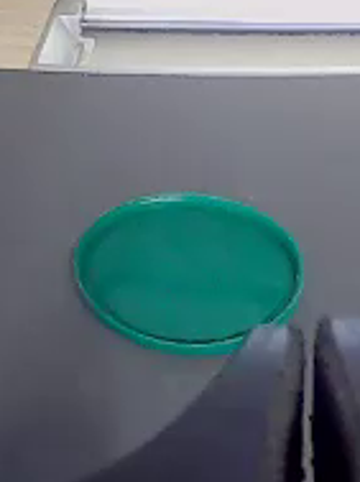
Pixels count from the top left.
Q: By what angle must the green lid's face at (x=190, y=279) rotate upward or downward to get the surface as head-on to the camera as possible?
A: turn it down by 44 degrees
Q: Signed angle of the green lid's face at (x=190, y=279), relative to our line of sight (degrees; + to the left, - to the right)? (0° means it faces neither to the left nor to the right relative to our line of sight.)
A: 2
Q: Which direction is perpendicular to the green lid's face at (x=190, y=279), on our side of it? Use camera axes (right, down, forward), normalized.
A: x=-0.03, y=-0.74, z=-0.68
